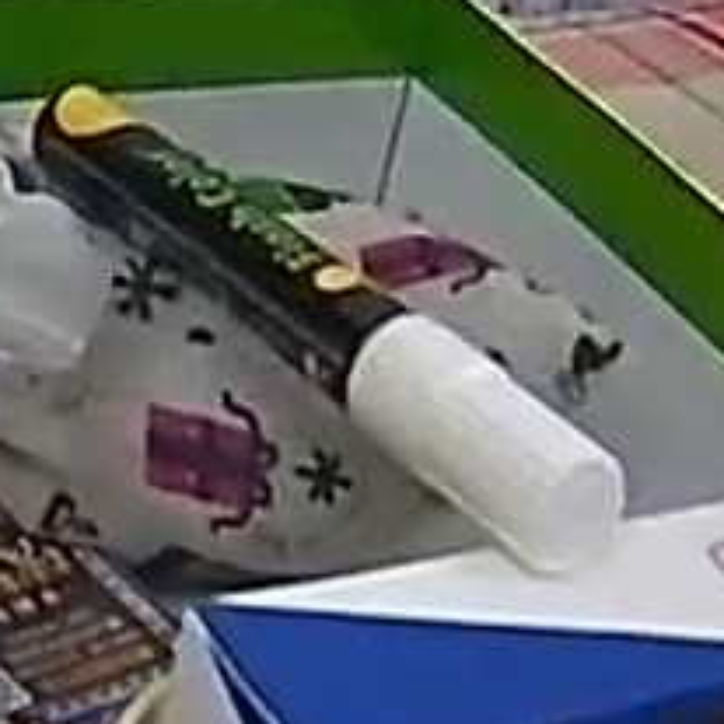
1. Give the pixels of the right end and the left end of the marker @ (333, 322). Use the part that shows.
(613, 547) and (43, 106)
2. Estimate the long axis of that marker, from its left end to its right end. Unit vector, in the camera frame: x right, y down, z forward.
(0.56, 0.42, -0.72)
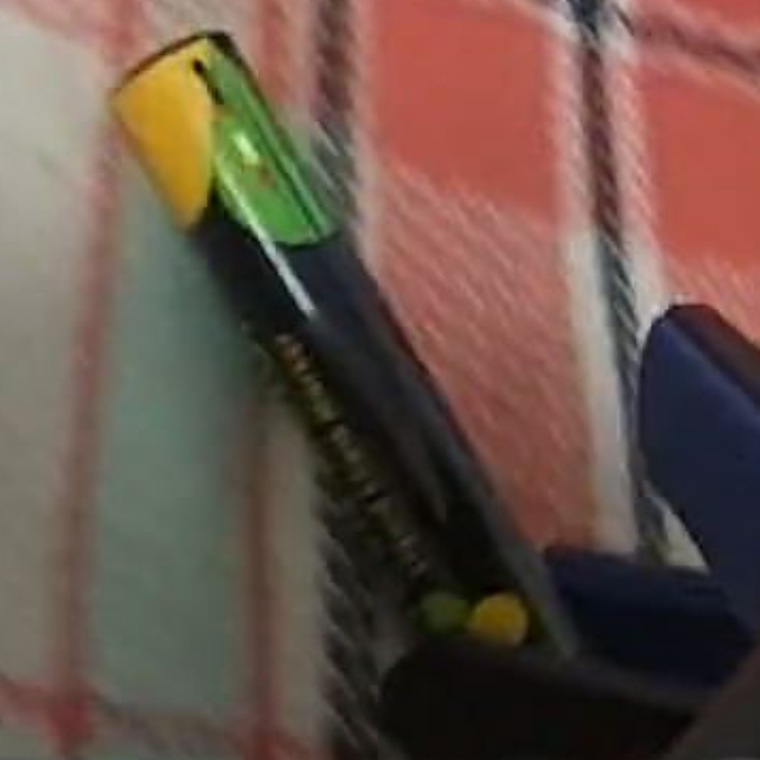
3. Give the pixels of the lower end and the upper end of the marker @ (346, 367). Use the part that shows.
(538, 676) and (157, 54)
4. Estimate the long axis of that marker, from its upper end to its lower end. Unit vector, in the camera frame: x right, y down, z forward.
(0.52, 0.85, 0.00)
